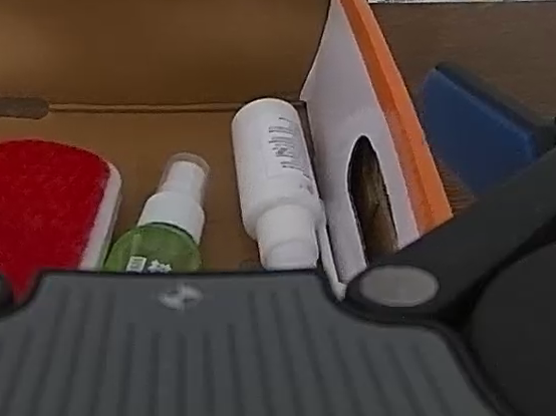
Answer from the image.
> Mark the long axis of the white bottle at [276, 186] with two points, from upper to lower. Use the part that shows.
[261, 99] and [292, 272]
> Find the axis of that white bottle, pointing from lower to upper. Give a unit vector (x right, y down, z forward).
(-0.14, -0.79, 0.60)
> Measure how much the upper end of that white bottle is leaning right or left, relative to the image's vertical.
left by 10 degrees
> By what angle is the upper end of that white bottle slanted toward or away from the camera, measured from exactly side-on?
away by 39 degrees
